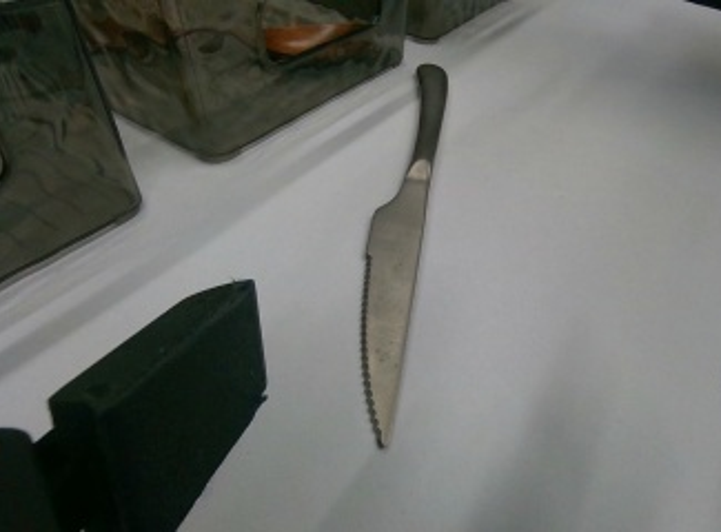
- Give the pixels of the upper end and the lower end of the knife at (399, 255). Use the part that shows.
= (440, 66) and (360, 444)
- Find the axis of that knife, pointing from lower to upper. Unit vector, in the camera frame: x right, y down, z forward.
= x=0.20, y=-0.73, z=0.65
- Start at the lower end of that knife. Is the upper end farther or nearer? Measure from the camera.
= Farther
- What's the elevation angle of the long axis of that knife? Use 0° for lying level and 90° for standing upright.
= 1°
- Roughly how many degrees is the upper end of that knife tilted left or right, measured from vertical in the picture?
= 12° right
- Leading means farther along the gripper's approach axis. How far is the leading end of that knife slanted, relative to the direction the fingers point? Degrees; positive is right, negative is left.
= 5
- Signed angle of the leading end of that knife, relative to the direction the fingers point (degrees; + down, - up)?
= -30
